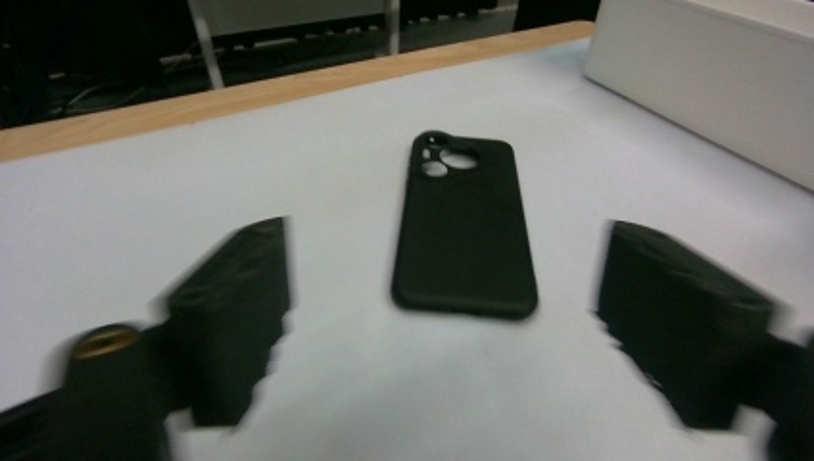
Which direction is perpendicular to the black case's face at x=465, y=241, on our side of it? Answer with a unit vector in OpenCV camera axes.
x=0.05, y=-0.71, z=-0.70
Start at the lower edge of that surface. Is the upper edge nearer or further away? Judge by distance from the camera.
further away
